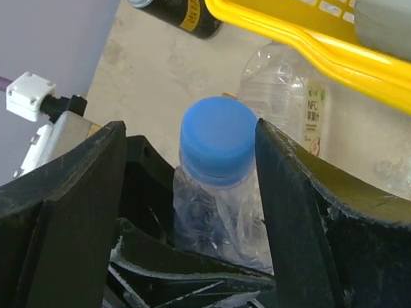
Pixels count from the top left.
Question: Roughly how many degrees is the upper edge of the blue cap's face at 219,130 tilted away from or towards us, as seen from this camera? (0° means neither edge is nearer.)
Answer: Away by 29°.

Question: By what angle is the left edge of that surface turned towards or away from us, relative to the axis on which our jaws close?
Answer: 0°.

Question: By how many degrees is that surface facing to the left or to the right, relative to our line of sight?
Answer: Right by 4°.

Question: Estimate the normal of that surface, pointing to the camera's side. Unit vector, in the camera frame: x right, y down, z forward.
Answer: [0.03, -0.43, -0.90]

